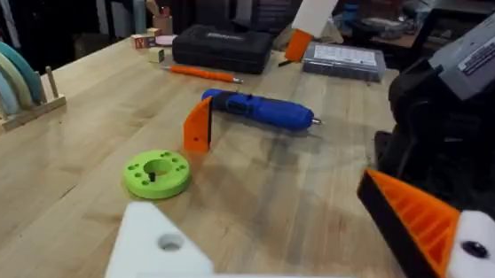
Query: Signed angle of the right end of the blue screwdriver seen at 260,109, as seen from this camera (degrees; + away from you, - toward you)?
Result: -15
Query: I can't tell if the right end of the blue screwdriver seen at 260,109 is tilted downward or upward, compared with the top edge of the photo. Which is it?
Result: downward
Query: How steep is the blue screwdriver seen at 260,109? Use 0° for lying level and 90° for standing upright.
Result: 1 degree
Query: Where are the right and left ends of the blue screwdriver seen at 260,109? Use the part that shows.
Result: 321,123 and 202,95
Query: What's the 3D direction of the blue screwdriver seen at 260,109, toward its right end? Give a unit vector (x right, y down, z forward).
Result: x=0.93, y=0.26, z=-0.27
